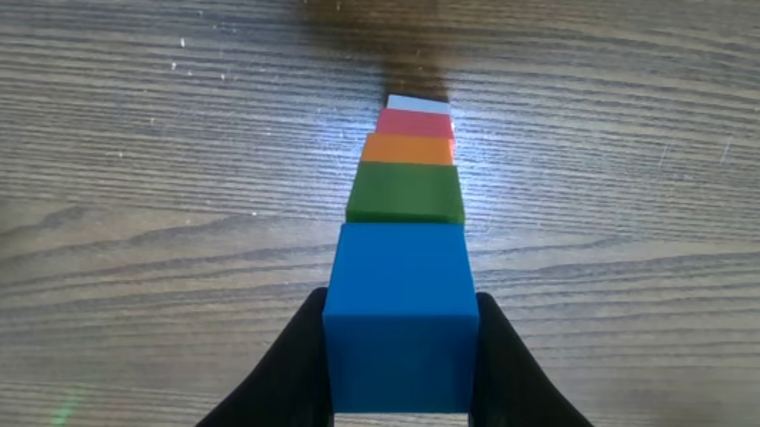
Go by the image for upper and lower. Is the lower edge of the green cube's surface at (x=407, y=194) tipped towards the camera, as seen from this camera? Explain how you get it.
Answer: Normal (right, down, forward): [0.00, -0.85, -0.52]
Result: Yes.
